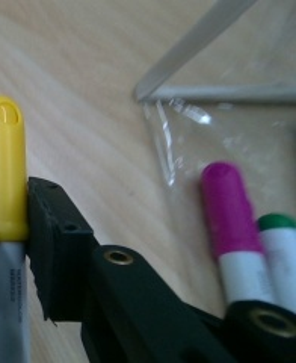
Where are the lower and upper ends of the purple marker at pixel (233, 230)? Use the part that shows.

(252, 303) and (215, 163)

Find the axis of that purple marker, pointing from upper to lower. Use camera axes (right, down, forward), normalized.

[0.10, 0.85, -0.51]

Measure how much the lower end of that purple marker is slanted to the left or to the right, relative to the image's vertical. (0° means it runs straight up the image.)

15° to the right.

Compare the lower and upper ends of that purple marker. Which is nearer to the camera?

The lower end.

